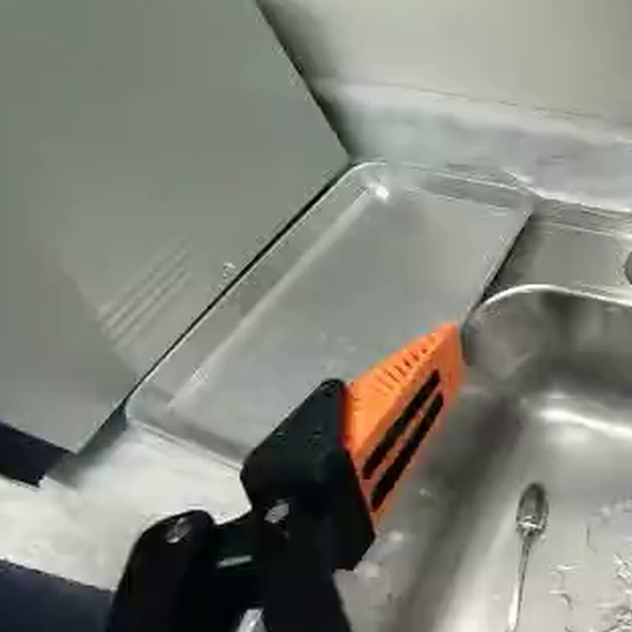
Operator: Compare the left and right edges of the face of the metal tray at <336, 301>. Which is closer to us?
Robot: The right edge.
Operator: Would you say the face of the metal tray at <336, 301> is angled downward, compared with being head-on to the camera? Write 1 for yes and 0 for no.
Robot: 0
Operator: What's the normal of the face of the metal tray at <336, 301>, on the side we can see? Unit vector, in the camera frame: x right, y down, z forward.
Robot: (-0.48, -0.54, -0.69)
